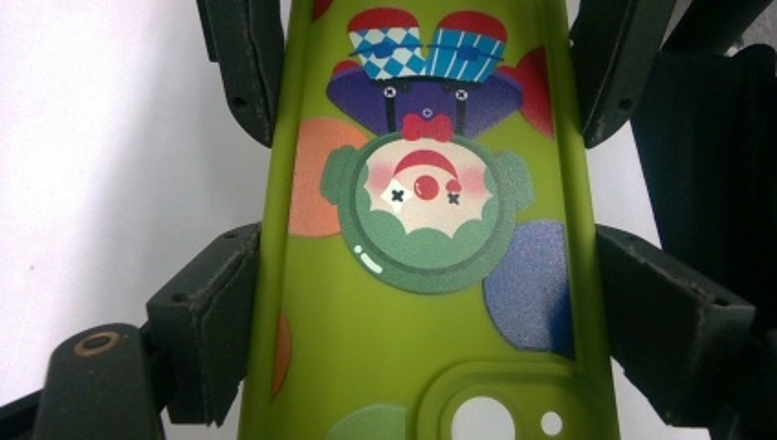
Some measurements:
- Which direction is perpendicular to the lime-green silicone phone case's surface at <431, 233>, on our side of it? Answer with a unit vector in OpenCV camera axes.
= [0.02, -0.28, -0.96]
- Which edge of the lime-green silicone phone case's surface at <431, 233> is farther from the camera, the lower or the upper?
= upper
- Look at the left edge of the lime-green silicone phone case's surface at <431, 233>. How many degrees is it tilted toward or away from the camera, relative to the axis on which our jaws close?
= 1° toward
